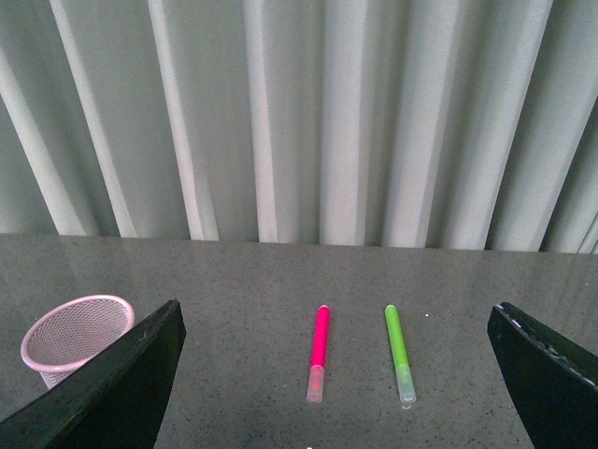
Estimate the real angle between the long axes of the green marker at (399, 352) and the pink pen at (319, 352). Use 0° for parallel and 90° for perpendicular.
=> 4 deg
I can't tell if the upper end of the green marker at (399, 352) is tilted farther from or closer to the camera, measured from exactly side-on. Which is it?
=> farther
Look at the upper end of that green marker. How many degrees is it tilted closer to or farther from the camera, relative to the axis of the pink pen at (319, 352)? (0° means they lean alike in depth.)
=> 0 deg
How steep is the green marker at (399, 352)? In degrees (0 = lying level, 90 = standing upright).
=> 1 deg
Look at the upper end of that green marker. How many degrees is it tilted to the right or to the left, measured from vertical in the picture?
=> left by 11 deg
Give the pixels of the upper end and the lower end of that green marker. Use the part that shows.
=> (389, 305) and (409, 403)
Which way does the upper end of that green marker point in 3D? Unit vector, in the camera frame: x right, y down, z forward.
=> x=0.07, y=-0.50, z=0.87
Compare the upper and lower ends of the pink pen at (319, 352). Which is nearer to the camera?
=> lower
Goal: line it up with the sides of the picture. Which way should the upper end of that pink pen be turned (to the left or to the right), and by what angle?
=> turn it left by 6 deg
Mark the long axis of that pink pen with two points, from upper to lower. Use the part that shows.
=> (324, 305) and (313, 402)
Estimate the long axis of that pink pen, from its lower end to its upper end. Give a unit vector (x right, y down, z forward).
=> x=0.13, y=-0.50, z=0.86
